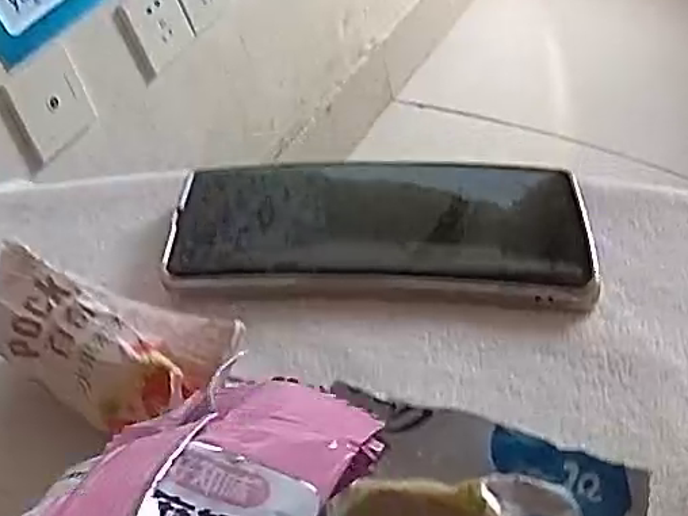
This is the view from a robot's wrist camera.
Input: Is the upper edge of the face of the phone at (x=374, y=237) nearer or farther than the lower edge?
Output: farther
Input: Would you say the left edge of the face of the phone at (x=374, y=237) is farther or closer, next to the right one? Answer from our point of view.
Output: farther
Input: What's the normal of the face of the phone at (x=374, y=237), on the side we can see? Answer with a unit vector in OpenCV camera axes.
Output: x=-0.12, y=-0.75, z=-0.65
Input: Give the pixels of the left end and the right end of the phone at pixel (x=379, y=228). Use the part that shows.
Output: (x=158, y=228) and (x=597, y=250)
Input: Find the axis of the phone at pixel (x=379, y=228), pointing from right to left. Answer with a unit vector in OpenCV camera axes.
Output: x=-0.98, y=0.00, z=0.19
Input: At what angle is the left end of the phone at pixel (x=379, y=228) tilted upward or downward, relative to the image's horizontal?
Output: 3 degrees upward
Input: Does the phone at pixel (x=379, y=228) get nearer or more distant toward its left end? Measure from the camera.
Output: more distant
